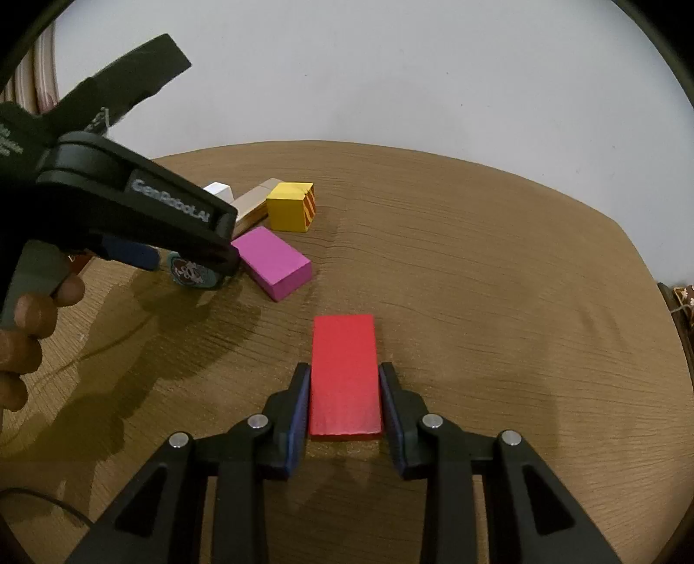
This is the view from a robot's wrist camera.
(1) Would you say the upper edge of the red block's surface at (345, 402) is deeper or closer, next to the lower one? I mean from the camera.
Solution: Deeper
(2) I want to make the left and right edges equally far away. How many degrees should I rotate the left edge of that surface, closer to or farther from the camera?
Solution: Turn it 1° closer to the camera
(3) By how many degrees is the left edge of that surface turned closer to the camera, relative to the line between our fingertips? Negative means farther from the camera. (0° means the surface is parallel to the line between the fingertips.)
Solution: -1
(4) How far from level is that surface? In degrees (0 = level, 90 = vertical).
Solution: 4°
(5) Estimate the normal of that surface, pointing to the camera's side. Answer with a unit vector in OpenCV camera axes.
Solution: [-0.01, -0.63, -0.78]
